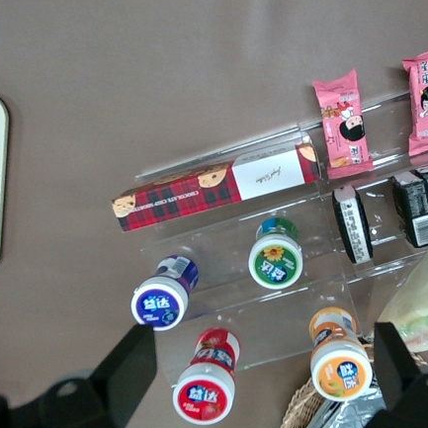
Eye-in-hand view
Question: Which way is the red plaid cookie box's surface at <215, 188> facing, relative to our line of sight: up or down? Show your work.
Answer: Normal (right, down, forward): [-0.18, 0.29, -0.94]
Result: Down.

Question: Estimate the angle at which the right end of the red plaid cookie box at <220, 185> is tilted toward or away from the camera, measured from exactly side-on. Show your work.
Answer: Ends: right <317, 159>; left <114, 214>
Axis, left to right (right, down, forward): [0.93, -0.25, -0.26]
Result: 14° toward.

